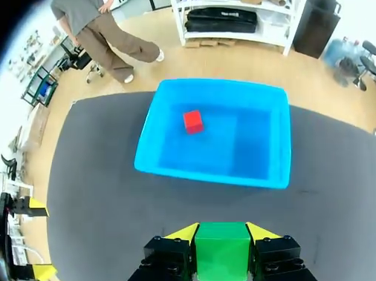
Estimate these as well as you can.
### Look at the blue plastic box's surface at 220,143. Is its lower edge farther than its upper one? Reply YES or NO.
NO

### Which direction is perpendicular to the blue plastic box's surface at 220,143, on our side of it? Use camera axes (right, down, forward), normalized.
x=-0.23, y=-0.35, z=-0.91

